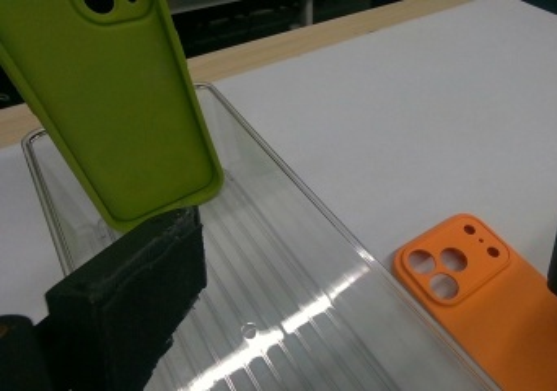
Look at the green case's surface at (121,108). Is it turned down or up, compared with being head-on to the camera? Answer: Down
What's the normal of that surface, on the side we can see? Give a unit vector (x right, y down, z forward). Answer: x=0.46, y=0.48, z=-0.75
